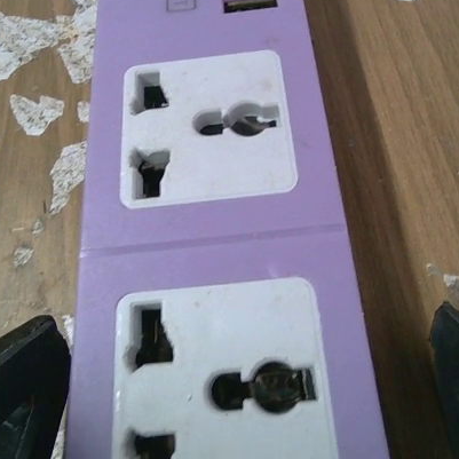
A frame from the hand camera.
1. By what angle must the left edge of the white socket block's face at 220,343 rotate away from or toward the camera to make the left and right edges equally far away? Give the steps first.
Normal (right, down, forward): x=-0.10, y=-0.31, z=-0.94
Result: turn it 7 deg toward the camera
